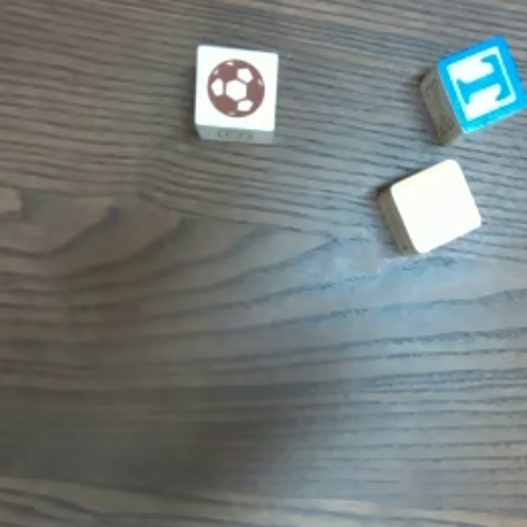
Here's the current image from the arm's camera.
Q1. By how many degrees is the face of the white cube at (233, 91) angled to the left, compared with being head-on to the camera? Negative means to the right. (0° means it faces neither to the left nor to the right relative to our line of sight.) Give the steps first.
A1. Normal (right, down, forward): (-0.01, -0.02, -1.00)
Result: 3

